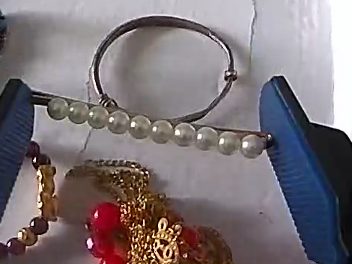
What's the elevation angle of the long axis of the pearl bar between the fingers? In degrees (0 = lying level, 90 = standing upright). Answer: 2 deg
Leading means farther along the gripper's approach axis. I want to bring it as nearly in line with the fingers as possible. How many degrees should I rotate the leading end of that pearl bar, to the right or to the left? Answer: turn it right by 75 deg
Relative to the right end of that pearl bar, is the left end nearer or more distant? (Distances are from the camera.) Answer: more distant
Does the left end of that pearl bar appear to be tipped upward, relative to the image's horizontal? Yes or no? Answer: yes
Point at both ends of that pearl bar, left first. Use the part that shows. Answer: x=46, y=105 and x=267, y=148
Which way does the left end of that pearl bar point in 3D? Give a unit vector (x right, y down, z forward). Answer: (-0.98, -0.19, 0.10)
